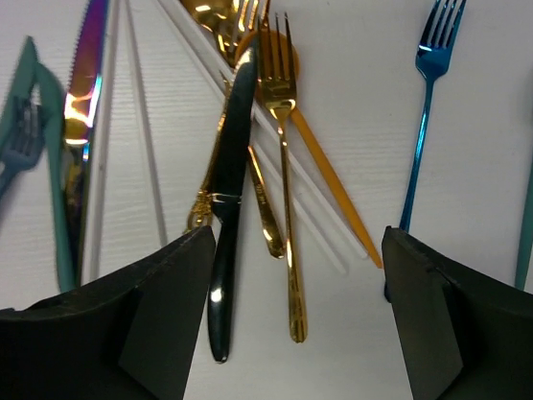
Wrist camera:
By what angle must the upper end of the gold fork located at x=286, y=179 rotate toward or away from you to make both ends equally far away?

turn it 6 degrees away from me

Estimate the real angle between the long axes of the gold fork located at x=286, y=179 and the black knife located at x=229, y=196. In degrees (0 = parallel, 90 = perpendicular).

11 degrees

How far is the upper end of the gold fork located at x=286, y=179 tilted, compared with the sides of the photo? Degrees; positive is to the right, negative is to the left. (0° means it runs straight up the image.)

-5

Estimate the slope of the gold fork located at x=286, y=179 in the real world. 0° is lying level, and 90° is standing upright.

4 degrees

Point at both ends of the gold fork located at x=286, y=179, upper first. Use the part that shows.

x=272, y=14 and x=300, y=342

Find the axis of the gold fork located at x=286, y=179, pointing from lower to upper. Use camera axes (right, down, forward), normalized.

(-0.09, -0.99, -0.13)

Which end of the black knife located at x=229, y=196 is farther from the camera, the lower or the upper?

lower

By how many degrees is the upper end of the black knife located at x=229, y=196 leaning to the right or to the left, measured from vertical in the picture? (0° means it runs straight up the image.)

5 degrees right

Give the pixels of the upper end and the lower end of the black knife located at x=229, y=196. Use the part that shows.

x=243, y=36 and x=215, y=362

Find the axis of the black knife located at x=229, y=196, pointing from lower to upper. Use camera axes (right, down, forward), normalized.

(0.09, -0.99, -0.12)

